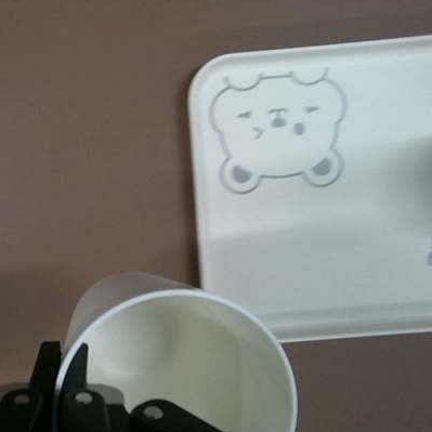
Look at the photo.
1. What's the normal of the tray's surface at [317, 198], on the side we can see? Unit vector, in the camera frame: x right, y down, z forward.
(0.27, 0.04, -0.96)
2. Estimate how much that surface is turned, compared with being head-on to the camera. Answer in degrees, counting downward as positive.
0
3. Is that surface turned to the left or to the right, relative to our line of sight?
Right
